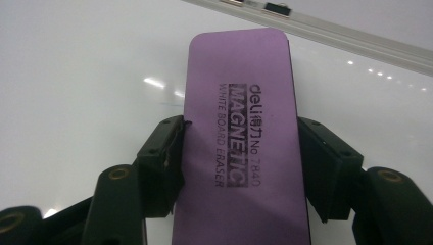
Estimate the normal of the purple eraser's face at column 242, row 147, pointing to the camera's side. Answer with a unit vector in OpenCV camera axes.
[-0.12, -0.30, -0.95]
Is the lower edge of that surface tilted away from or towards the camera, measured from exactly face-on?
towards the camera
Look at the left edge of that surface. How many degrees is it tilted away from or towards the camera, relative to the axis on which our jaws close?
away from the camera by 7°
